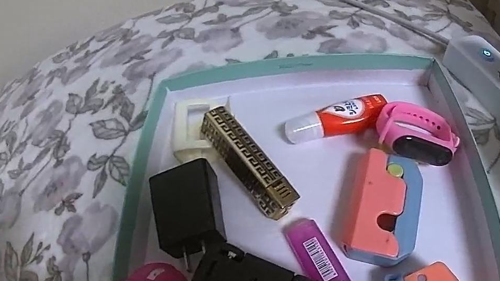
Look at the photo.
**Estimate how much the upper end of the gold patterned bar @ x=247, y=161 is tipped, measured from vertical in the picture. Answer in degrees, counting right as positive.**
-39

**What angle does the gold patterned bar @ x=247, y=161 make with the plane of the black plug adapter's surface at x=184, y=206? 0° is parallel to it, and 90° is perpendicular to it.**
13 degrees.

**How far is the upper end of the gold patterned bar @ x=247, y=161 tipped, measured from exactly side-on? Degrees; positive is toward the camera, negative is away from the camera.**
-18

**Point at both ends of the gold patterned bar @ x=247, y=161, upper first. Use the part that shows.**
x=207, y=111 and x=288, y=212

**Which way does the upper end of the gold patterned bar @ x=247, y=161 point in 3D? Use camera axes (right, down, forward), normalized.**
[-0.59, -0.73, 0.34]

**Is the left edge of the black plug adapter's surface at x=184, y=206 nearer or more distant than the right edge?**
More distant.

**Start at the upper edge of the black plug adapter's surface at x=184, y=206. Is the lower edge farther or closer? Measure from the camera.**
Closer.

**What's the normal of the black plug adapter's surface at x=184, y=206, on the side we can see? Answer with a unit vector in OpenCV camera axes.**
[-0.20, -0.53, -0.82]

